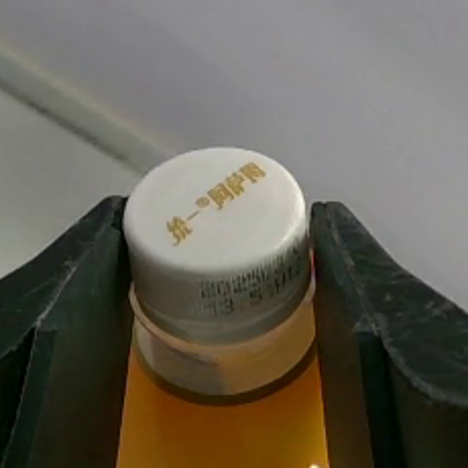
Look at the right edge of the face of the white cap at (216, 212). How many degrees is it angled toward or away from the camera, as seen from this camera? Toward the camera by 7°
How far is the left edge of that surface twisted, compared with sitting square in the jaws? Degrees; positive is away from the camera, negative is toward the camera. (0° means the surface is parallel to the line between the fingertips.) 3
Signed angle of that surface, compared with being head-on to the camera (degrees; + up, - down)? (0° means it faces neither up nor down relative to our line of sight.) 43
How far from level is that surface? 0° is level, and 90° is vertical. 41°
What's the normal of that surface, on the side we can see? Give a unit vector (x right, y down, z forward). [-0.07, -0.66, -0.75]
